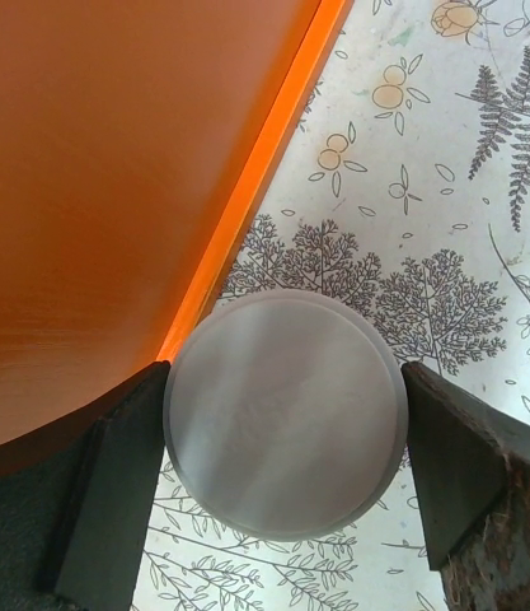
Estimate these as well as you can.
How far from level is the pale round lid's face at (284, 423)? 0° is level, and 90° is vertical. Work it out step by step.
Normal (right, down, forward): x=-0.14, y=-0.08, z=-0.99
Up: x=-0.18, y=-0.12, z=-0.98
Result: 3°.
